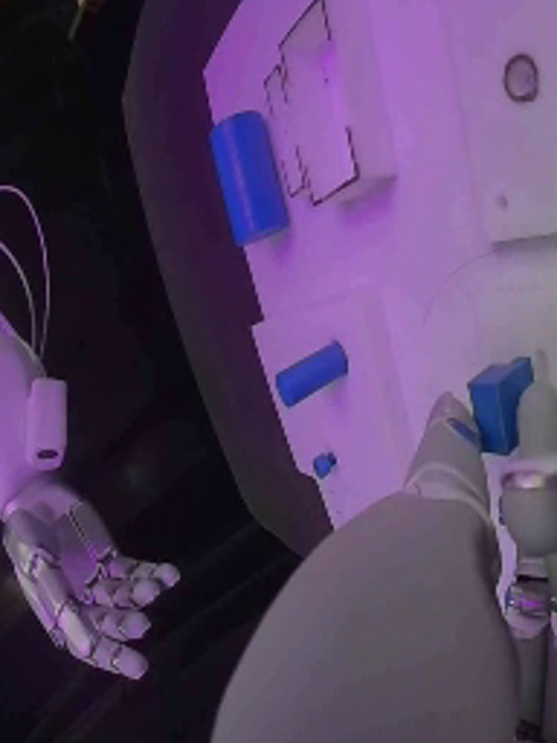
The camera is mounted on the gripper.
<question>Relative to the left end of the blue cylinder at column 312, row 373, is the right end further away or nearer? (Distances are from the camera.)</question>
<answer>further away</answer>
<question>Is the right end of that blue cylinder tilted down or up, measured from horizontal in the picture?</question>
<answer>up</answer>
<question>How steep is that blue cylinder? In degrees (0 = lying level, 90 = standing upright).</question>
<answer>90 deg</answer>
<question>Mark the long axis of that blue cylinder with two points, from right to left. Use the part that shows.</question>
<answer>column 345, row 353 and column 279, row 394</answer>
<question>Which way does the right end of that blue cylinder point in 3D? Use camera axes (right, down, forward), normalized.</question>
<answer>(0.84, -0.41, 0.36)</answer>
